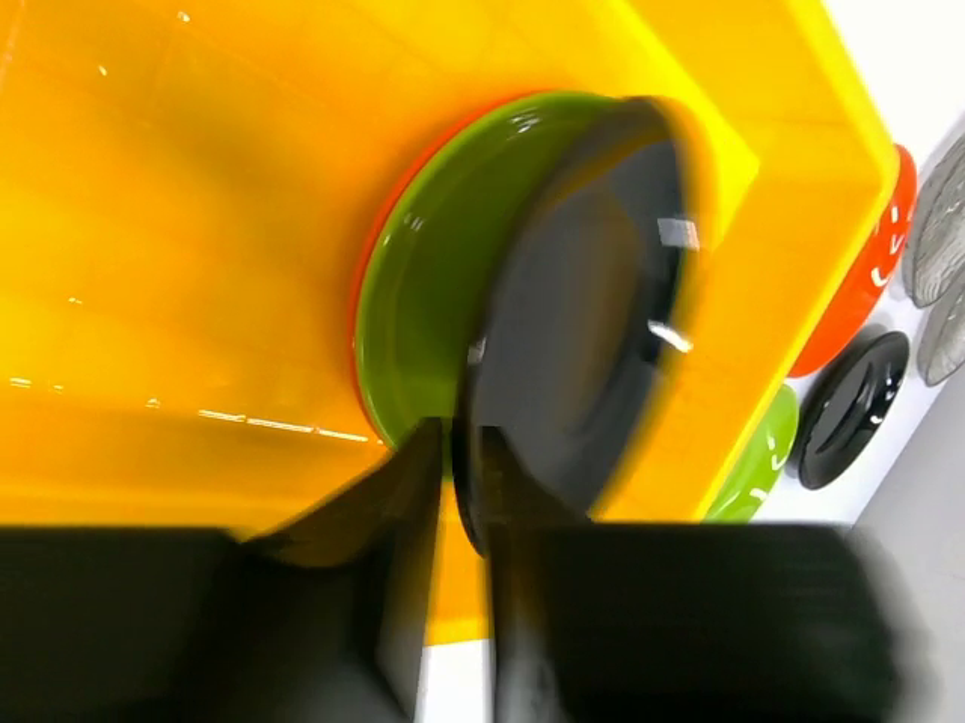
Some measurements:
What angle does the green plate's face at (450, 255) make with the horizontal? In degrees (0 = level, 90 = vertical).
3°

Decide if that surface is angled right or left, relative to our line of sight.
right

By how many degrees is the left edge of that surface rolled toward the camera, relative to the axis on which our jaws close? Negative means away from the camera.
36

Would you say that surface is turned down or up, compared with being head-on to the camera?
down

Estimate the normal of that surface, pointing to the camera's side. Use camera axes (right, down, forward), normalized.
x=0.58, y=0.44, z=-0.69

